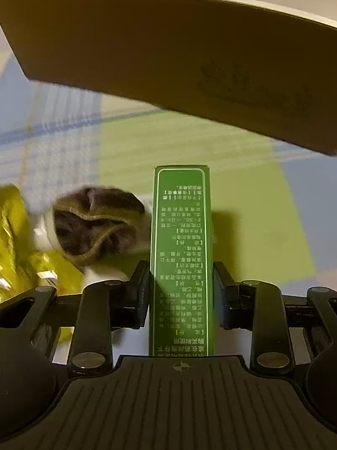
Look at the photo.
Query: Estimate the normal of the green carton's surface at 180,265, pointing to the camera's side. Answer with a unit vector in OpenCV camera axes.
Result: [-0.07, -0.32, -0.95]
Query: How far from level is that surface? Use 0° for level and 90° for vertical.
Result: 4°
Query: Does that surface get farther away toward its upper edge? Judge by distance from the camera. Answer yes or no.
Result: yes
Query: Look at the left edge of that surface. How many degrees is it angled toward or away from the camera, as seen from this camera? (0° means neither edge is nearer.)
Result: away by 2°
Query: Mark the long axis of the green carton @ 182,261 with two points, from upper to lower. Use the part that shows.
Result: 181,165 and 184,356
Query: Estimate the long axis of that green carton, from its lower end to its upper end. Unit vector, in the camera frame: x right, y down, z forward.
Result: [0.00, -0.95, 0.32]
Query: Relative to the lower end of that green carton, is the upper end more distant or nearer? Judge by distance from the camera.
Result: more distant
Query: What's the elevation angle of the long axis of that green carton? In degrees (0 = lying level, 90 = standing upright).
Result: 4°
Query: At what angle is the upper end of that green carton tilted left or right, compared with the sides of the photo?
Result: left by 1°
